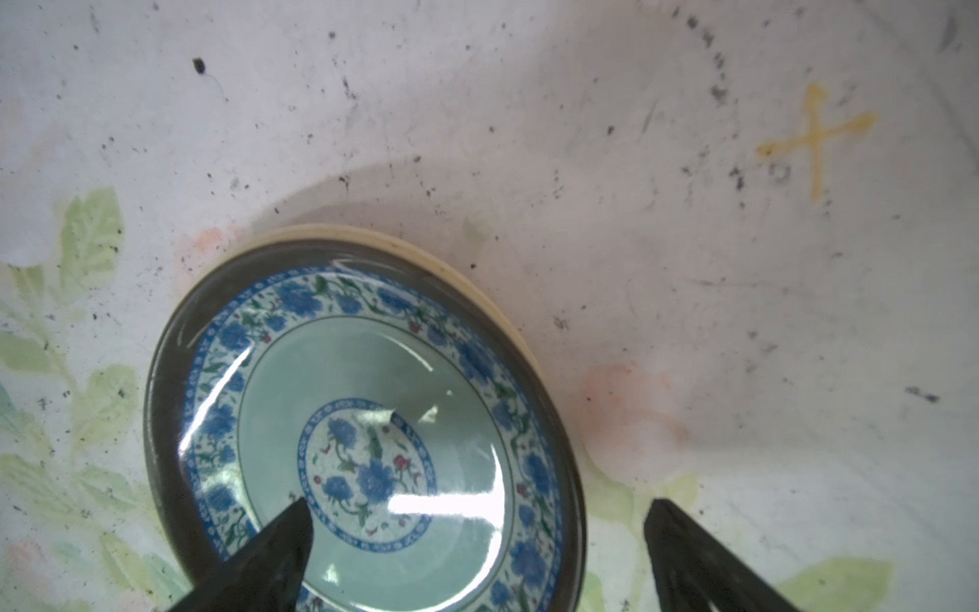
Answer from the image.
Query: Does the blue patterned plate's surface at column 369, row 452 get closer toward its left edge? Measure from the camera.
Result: Nope
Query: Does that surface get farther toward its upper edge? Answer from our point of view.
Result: Nope
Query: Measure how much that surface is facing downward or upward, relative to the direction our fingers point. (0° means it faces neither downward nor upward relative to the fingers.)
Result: Upward by 15°
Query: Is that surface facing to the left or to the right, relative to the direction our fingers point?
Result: To the left
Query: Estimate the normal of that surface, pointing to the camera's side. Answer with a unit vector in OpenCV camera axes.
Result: [-0.21, 0.15, -0.97]
